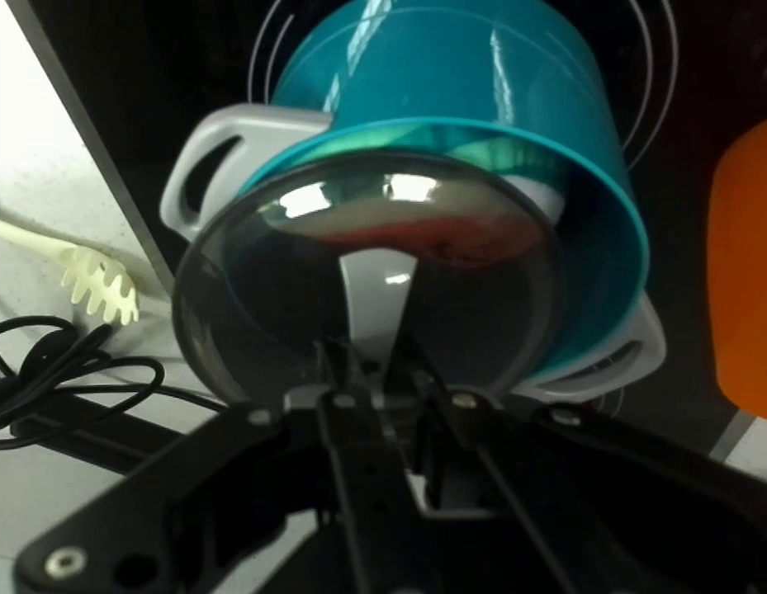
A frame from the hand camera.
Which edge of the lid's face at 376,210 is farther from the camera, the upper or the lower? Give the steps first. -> Normal (right, down, forward): (0.04, 0.68, -0.73)
Result: The lower edge.
